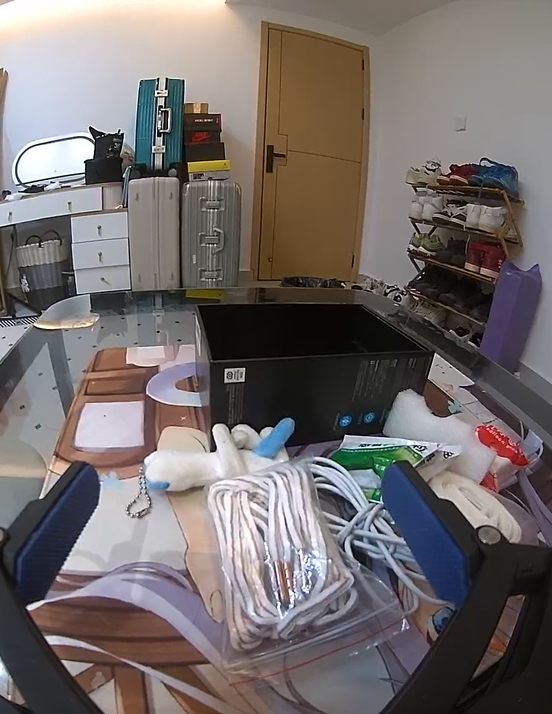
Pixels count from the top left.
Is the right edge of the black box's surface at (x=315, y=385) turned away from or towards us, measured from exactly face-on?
away
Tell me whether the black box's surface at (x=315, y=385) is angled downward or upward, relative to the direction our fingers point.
down
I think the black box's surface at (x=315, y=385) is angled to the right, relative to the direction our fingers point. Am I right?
yes
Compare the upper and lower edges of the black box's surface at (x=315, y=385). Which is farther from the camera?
lower
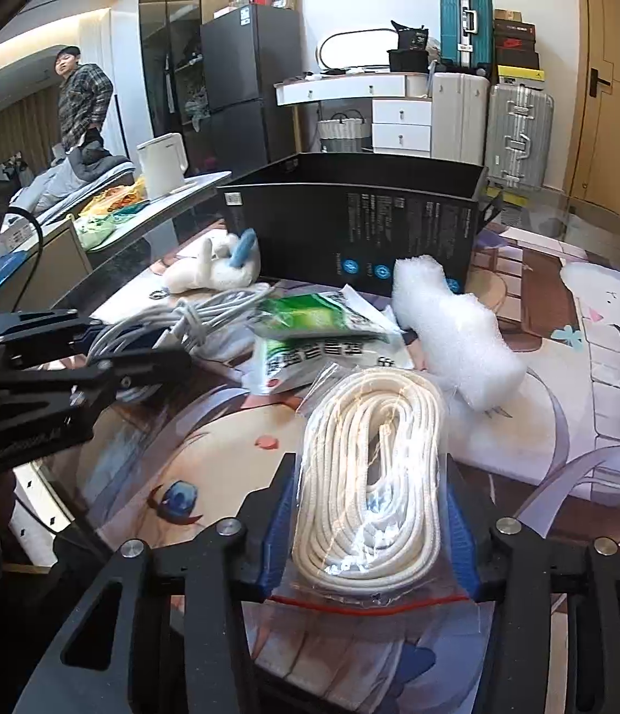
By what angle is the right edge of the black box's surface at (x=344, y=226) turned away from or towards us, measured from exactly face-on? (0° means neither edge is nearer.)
26 degrees towards
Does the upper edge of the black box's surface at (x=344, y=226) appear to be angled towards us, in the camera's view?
yes
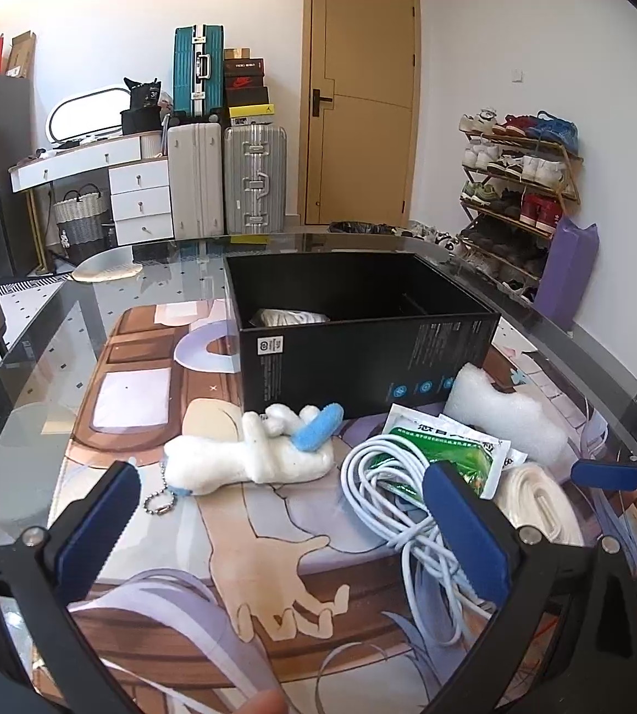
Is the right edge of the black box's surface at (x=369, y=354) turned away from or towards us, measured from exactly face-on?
away
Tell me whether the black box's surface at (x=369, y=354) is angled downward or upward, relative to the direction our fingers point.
down
